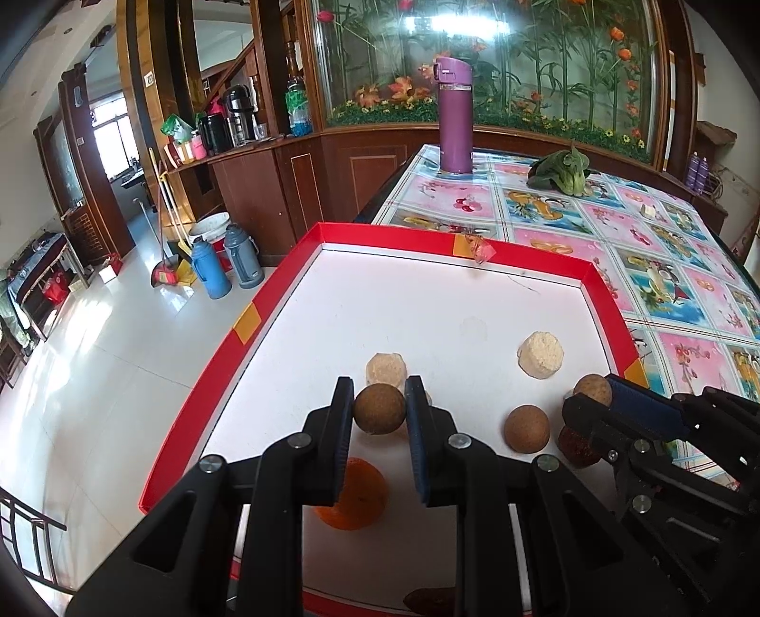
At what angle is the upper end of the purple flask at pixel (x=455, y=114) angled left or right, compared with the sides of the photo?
1 degree left
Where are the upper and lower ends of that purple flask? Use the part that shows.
(x=452, y=57) and (x=455, y=173)
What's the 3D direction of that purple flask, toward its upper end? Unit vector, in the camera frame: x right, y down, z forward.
x=-0.09, y=-0.72, z=-0.69
